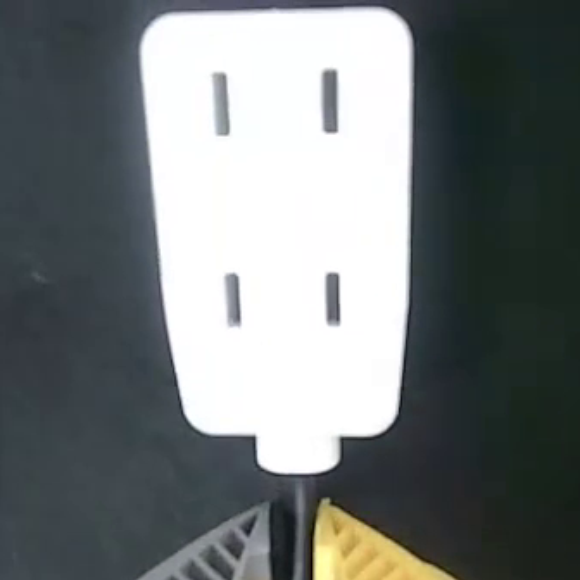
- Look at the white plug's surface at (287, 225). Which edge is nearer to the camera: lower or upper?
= The upper edge
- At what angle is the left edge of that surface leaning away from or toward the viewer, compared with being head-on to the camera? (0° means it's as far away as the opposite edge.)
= 4° away from the viewer
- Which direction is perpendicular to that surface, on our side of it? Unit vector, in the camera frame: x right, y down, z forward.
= [-0.06, 0.27, -0.96]
